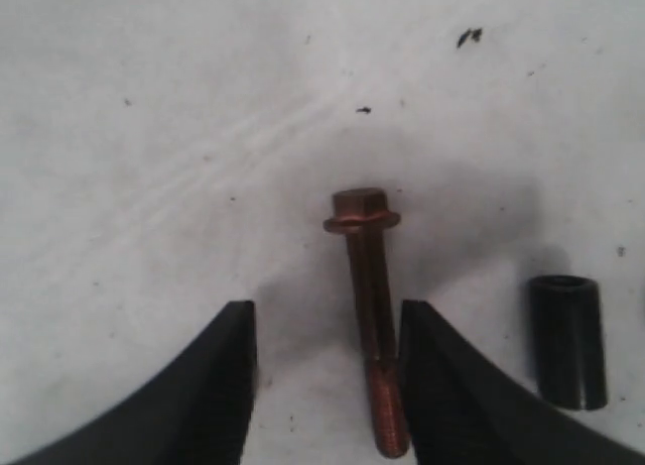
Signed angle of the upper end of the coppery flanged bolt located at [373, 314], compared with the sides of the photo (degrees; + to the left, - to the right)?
7
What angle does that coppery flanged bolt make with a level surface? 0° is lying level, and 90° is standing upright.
2°.
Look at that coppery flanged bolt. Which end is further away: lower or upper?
Lower.
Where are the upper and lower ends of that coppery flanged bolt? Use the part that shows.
[358, 188] and [391, 458]
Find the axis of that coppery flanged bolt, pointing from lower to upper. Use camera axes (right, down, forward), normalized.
[-0.13, -0.98, -0.16]
